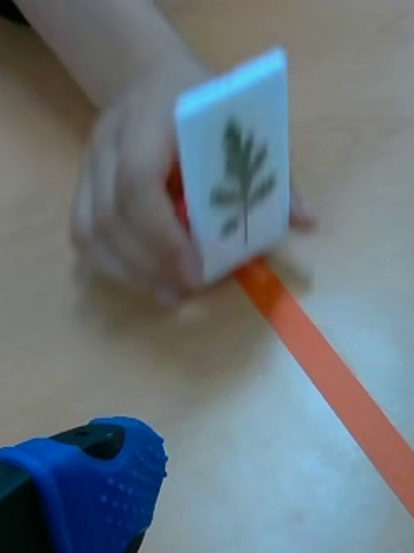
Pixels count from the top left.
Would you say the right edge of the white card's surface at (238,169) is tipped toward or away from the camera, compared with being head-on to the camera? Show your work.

Normal (right, down, forward): (0.57, 0.50, -0.66)
Result: away

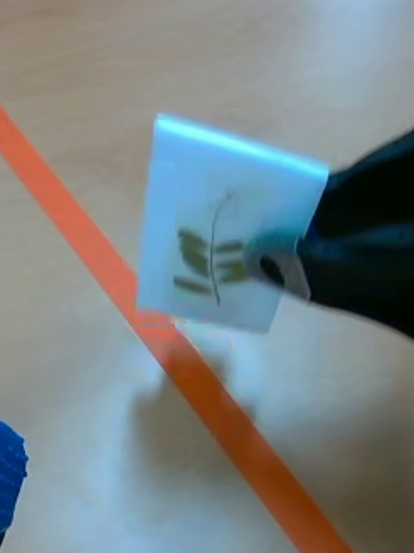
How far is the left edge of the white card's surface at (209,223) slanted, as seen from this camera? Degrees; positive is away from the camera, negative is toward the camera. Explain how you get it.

Normal (right, down, forward): (-0.16, 0.59, -0.79)
Result: 11

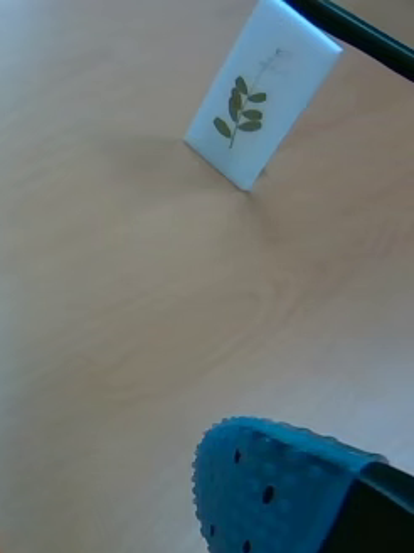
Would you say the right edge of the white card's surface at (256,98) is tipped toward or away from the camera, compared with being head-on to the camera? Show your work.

Normal (right, down, forward): (-0.60, 0.31, -0.73)
Result: toward

